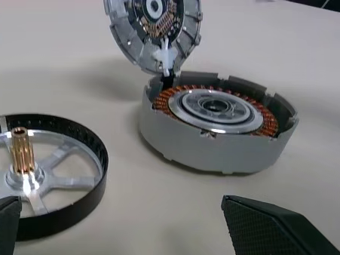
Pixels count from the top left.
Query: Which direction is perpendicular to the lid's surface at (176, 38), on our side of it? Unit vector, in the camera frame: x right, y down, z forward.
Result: [0.67, -0.18, -0.72]
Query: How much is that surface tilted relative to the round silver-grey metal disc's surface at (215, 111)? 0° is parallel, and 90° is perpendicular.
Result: 52°
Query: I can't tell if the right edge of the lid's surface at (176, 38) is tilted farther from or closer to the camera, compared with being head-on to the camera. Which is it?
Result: farther
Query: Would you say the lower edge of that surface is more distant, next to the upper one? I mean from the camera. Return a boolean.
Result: false
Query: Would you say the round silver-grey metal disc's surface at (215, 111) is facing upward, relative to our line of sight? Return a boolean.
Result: true
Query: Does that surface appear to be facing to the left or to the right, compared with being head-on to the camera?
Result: right
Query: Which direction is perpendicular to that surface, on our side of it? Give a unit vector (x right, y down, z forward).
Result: [0.16, -0.85, -0.51]
